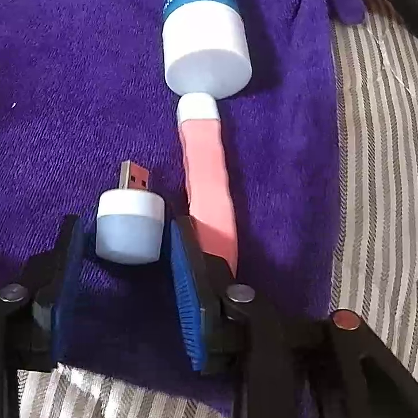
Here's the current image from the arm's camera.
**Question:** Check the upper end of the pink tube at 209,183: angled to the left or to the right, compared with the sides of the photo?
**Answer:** left

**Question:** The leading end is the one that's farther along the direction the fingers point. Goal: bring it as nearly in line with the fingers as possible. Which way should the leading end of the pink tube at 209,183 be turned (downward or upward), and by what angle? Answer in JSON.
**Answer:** {"turn": "down", "degrees": 46}

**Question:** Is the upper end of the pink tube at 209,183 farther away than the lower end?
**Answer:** yes

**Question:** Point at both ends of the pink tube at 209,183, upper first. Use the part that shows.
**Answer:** 194,94 and 221,273

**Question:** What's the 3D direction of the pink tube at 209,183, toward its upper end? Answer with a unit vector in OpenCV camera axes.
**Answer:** [-0.14, -0.95, 0.28]

